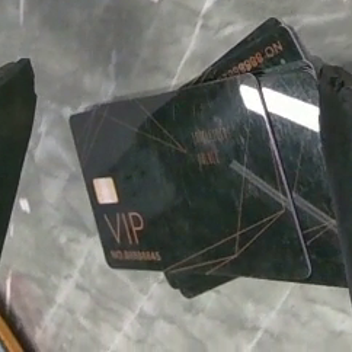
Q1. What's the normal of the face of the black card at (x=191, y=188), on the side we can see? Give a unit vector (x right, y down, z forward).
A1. (-0.68, 0.30, -0.67)

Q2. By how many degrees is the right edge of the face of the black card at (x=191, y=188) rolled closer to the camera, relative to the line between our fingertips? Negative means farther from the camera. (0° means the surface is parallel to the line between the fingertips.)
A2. 41

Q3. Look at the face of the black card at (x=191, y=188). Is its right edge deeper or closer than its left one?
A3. Closer

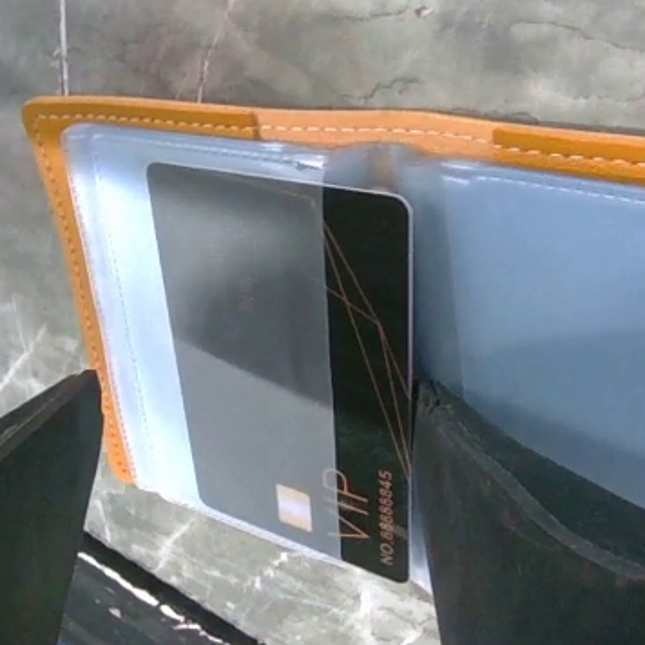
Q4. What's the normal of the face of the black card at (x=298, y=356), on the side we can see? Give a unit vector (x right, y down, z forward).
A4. (-0.46, 0.47, -0.76)

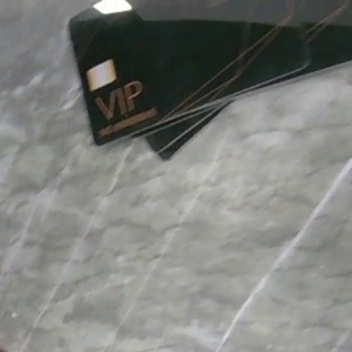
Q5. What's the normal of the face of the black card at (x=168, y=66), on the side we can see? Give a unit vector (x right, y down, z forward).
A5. (-0.37, -0.10, -0.92)

